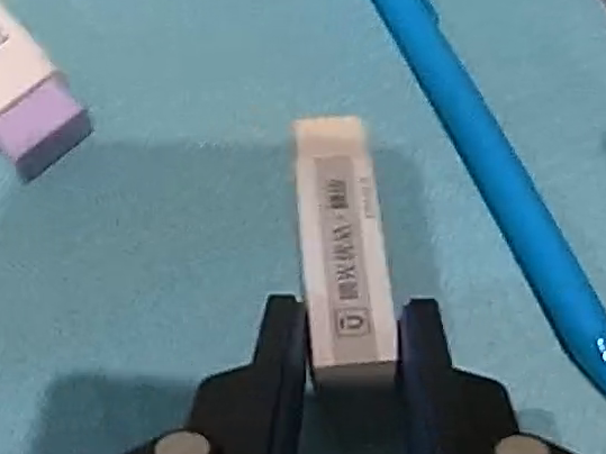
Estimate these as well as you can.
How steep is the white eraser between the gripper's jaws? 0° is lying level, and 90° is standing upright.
0°
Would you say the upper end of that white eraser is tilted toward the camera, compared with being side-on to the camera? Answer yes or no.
no
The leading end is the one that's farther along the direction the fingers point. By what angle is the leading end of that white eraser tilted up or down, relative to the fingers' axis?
up by 42°
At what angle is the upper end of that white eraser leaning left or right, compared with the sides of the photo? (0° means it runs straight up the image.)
left by 7°
